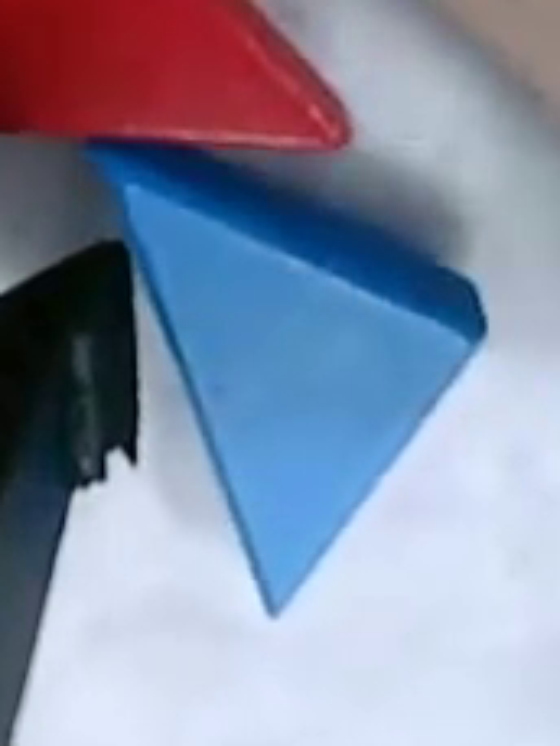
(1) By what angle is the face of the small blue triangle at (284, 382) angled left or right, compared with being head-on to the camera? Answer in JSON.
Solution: {"direction": "right", "degrees": 3}
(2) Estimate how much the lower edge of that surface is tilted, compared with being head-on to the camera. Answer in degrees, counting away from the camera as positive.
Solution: 35
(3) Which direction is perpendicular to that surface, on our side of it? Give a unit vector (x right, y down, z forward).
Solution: (0.04, 0.57, -0.82)
